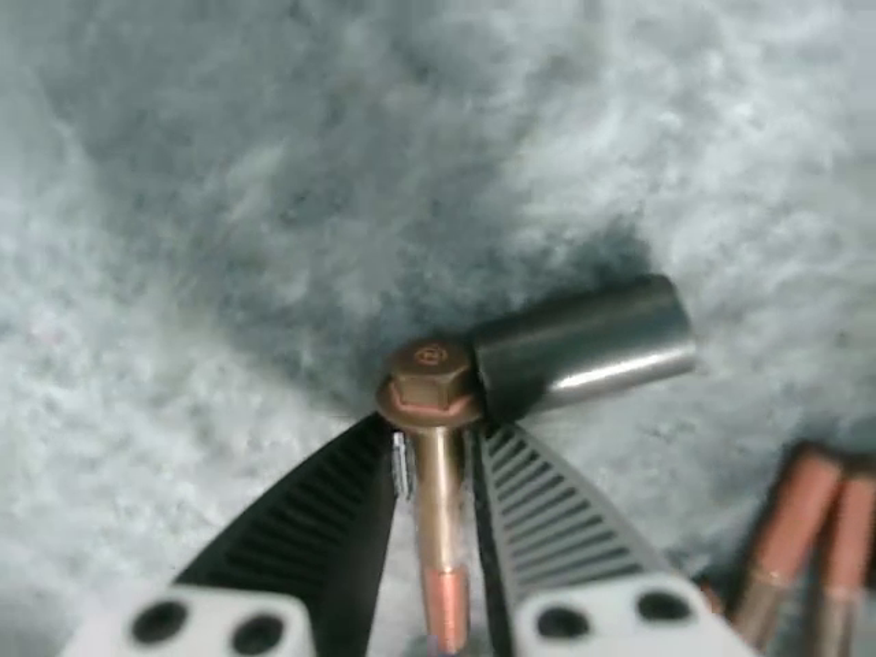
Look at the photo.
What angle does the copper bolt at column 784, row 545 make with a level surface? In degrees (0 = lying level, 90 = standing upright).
6 degrees.

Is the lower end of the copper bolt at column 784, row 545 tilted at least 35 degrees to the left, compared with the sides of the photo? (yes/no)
No.

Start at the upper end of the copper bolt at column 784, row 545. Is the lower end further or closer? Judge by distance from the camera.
Further.

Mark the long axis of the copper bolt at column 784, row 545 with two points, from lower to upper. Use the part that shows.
column 743, row 641 and column 823, row 451

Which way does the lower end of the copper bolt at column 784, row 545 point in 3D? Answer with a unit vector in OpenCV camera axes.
(-0.17, 0.94, 0.31)

